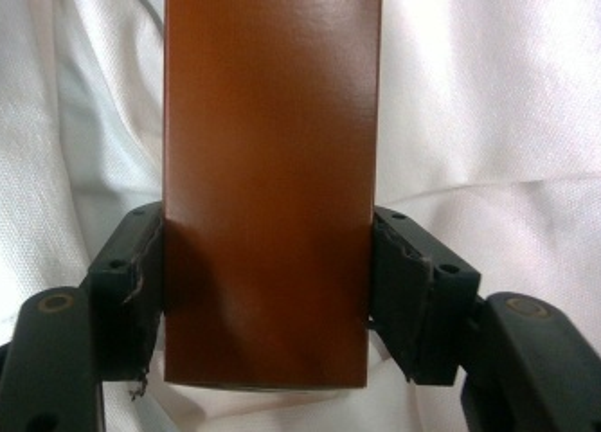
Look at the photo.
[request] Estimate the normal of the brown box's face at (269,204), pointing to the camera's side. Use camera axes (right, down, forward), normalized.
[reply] (0.13, 0.06, -0.99)
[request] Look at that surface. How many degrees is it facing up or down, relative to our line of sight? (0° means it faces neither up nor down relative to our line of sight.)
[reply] 2 degrees down
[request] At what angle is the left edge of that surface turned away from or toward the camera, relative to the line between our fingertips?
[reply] 4 degrees away
